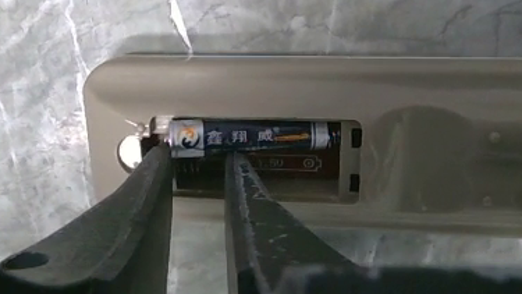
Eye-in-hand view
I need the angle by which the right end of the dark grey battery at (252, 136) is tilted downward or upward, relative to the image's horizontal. 2° up
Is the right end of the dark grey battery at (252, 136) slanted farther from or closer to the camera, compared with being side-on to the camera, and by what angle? 7° closer
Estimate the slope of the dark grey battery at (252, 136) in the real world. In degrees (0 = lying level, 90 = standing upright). 1°
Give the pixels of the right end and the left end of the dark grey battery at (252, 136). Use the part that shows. (339, 133) and (167, 139)
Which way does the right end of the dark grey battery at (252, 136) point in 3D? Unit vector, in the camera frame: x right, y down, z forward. [0.99, -0.03, -0.10]
